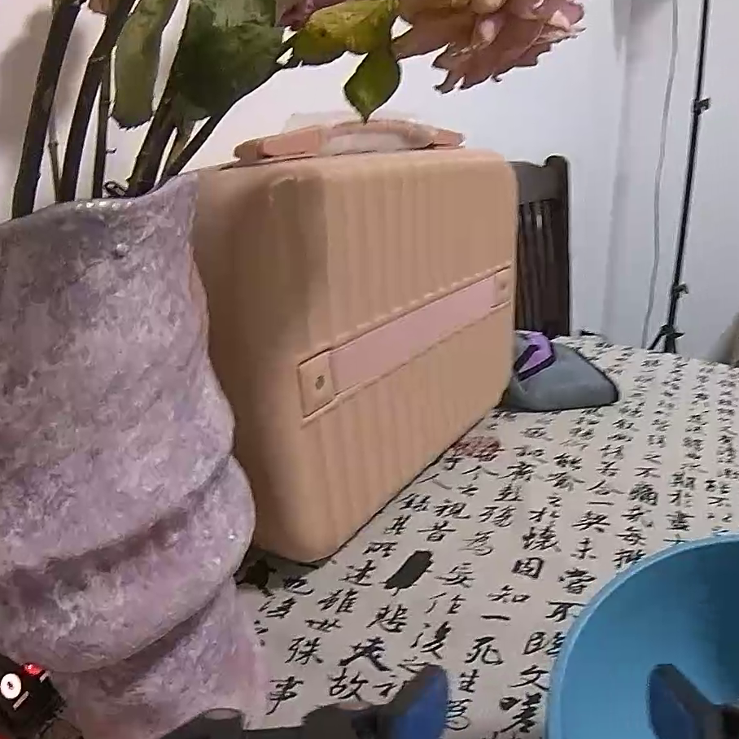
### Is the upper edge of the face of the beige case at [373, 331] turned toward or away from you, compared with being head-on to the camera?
Toward

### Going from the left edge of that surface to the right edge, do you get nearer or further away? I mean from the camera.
Further away

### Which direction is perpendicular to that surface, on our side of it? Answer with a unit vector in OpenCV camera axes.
x=0.81, y=0.13, z=-0.57

